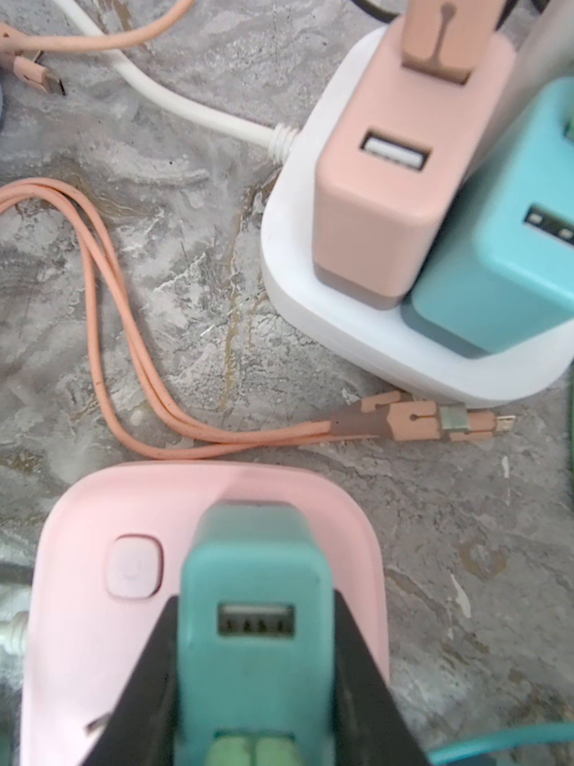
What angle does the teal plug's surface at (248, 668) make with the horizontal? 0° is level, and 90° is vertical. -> 3°.
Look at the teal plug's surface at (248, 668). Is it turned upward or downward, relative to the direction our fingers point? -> Up.
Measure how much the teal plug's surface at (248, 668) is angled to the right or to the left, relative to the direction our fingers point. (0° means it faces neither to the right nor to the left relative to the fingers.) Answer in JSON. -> {"direction": "left", "degrees": 2}
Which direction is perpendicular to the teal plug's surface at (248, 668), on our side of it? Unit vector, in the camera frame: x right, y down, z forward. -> (0.08, -0.11, -0.99)
